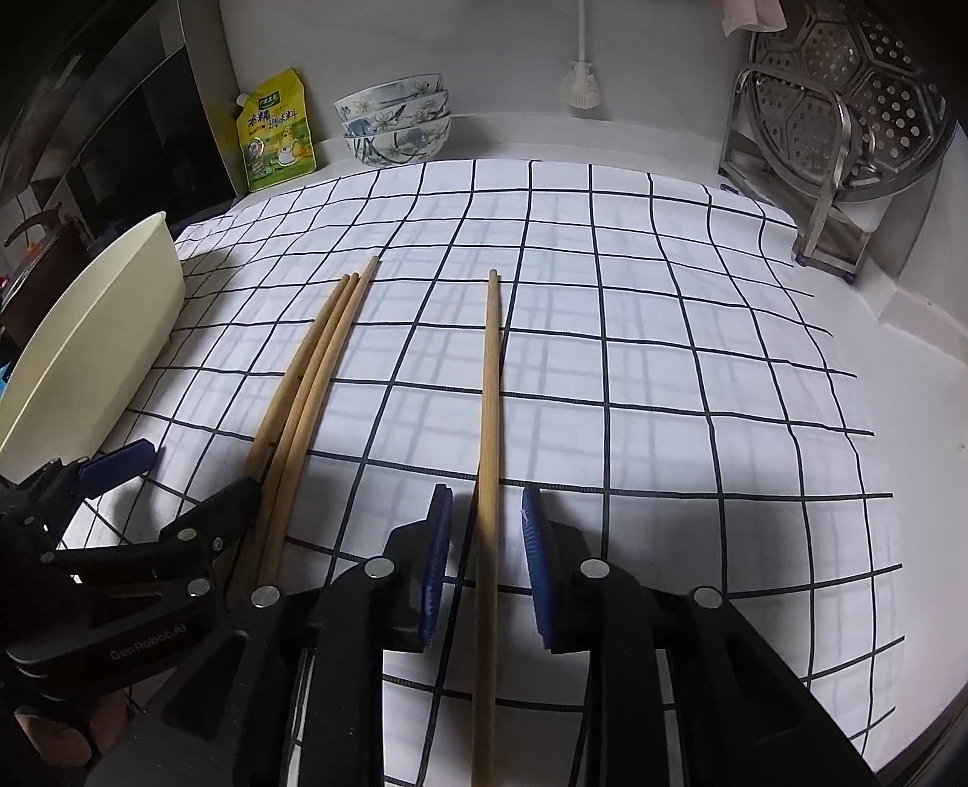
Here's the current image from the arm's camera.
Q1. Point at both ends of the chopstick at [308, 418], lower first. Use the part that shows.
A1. [264, 586] and [376, 257]

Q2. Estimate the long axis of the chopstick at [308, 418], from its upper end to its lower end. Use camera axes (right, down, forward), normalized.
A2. (-0.06, 0.80, -0.59)

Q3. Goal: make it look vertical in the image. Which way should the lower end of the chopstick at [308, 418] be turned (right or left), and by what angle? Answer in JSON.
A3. {"turn": "right", "degrees": 19}

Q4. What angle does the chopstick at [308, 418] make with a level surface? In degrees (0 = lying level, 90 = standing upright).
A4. 0°

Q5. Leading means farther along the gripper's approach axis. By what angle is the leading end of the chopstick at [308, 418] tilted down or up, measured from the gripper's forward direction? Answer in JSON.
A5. {"direction": "up", "degrees": 42}

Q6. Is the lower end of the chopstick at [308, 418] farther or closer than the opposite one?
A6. Closer

